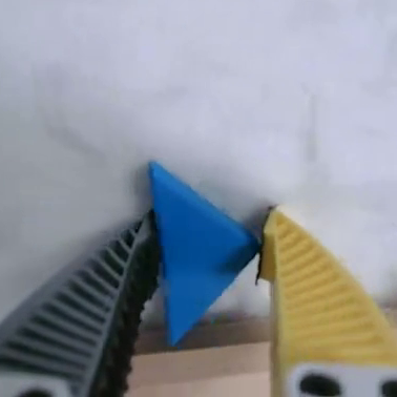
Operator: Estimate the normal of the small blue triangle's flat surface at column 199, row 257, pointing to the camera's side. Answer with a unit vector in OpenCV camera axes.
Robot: x=0.04, y=0.32, z=-0.95
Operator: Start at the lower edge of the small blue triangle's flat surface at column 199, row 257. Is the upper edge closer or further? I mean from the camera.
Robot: closer
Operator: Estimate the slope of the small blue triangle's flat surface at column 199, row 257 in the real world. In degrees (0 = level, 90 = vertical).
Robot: 3 degrees
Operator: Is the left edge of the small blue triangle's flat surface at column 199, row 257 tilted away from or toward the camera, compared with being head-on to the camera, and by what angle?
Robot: 2 degrees toward
